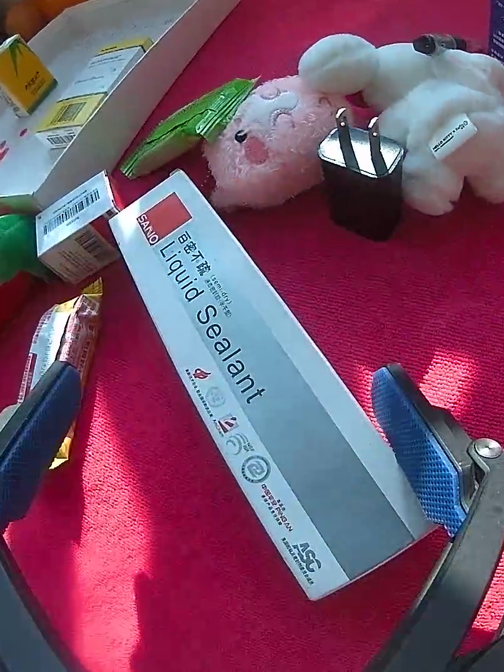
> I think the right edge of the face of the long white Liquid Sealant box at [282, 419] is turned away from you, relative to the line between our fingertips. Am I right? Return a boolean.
false
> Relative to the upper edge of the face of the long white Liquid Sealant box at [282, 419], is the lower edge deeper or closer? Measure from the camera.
closer
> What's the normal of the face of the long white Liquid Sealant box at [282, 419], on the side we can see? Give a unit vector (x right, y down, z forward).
x=-0.26, y=-0.36, z=-0.90
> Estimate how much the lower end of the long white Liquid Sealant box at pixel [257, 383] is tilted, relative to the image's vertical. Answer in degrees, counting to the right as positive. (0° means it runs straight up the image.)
32
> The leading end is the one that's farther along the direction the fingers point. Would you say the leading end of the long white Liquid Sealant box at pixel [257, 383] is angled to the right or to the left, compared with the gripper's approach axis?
to the left
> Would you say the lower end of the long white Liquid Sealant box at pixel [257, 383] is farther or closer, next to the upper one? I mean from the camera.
closer
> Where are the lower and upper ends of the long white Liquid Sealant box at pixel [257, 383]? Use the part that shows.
[378, 566] and [141, 191]
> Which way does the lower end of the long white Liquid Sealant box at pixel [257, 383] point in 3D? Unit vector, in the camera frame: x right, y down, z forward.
x=0.49, y=0.75, z=-0.44
